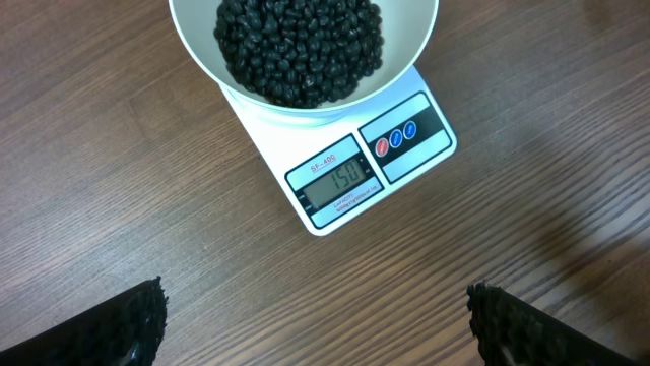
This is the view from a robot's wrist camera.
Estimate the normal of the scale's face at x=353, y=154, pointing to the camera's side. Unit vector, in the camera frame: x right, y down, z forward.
[0.11, 0.03, -0.99]
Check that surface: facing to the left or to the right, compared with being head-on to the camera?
Right
